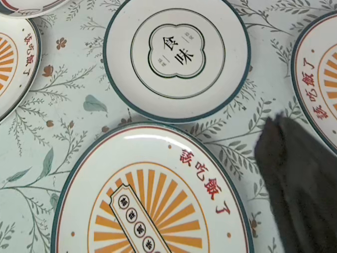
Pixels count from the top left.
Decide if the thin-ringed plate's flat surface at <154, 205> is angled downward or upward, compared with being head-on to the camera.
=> Up
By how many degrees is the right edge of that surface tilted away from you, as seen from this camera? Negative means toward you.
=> -7
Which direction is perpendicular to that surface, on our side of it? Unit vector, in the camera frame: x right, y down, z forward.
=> x=-0.08, y=-0.30, z=-0.95
